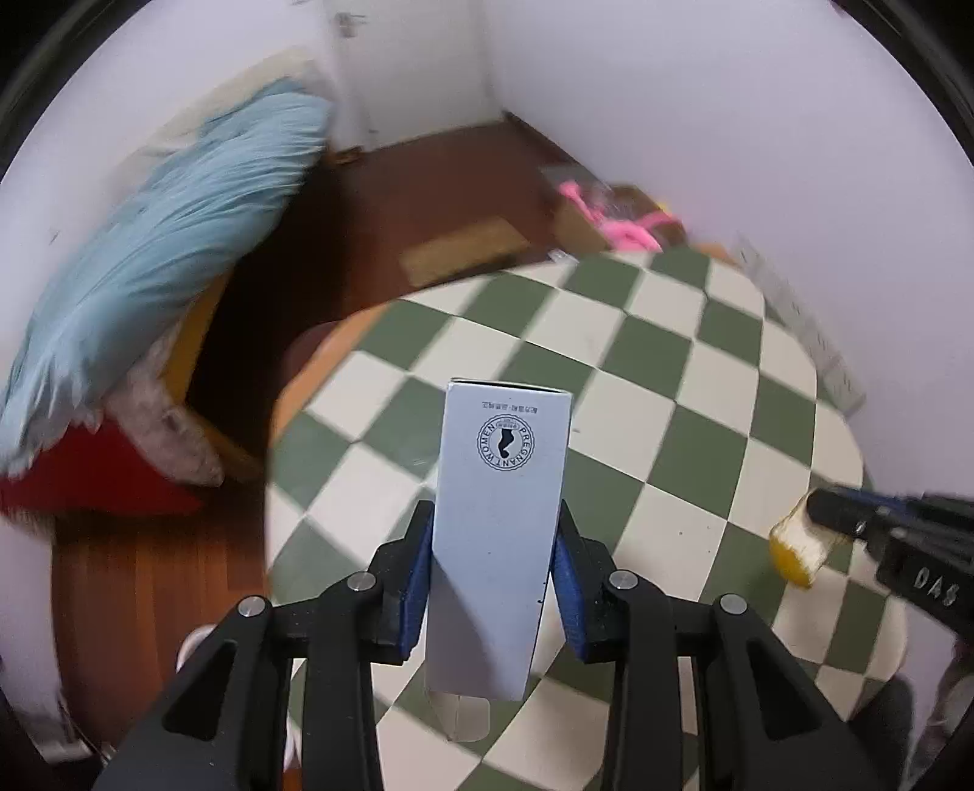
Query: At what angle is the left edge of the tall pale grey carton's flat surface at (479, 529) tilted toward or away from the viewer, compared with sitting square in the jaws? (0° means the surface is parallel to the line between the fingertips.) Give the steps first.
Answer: Normal (right, down, forward): [-0.10, -0.06, -0.99]
Line between the fingertips: [1.00, 0.01, 0.00]
Result: away from the viewer by 6°
